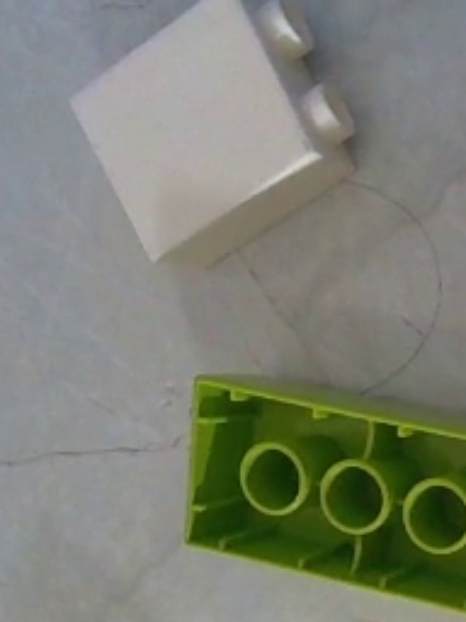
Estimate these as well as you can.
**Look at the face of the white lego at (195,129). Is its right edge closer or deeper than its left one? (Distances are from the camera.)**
closer

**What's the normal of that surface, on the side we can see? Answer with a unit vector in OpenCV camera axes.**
[-0.55, -0.02, -0.84]

